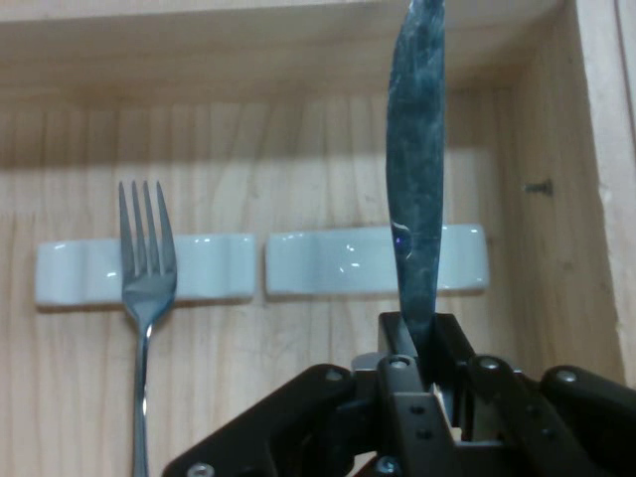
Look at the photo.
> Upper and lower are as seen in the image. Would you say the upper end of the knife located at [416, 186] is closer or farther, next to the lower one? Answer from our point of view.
closer
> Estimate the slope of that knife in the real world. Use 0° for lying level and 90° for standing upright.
25 degrees
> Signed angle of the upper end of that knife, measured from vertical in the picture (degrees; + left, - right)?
0
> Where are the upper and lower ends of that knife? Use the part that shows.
[416, 0] and [417, 362]
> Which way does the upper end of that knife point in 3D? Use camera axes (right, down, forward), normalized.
x=-0.04, y=-0.97, z=-0.22
